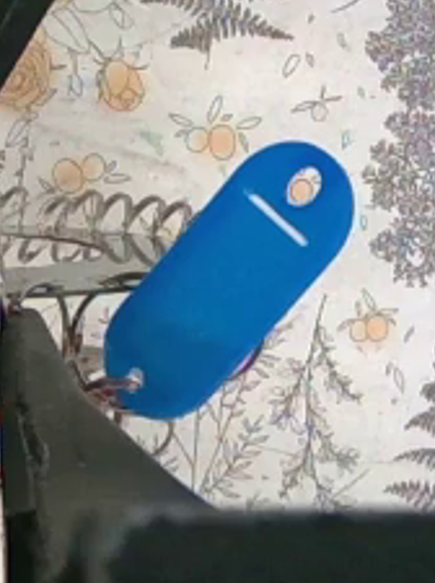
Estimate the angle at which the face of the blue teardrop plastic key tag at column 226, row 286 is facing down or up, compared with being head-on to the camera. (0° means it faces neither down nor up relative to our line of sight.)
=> 1 degree up
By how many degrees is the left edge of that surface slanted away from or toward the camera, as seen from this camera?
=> 4 degrees away from the camera
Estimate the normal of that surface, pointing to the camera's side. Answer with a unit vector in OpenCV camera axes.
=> [-0.07, -0.02, -1.00]
